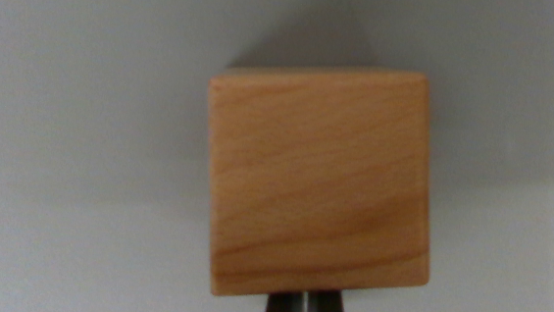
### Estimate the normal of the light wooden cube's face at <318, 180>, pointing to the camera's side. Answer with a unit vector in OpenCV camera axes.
(0.00, 0.15, -0.99)

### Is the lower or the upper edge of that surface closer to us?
upper

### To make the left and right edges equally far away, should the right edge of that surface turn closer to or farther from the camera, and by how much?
turn it closer to the camera by 4°

